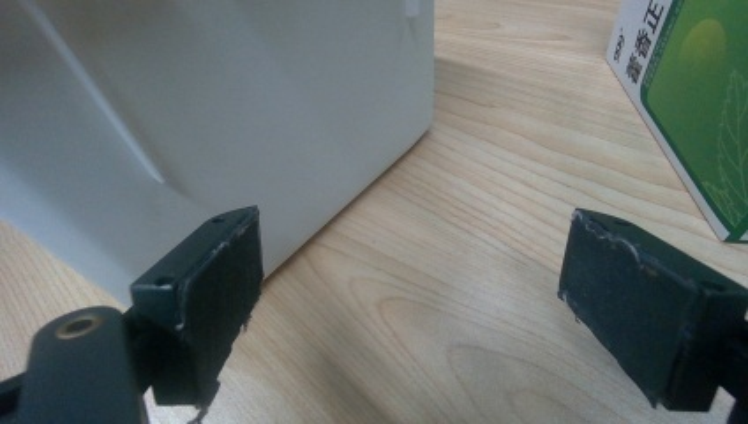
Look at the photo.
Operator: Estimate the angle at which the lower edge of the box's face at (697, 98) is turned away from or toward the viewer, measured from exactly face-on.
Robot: 0°
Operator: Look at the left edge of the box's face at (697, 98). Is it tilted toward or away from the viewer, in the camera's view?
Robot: Away
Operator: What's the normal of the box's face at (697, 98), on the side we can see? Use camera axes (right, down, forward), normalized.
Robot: x=-0.98, y=0.04, z=0.18
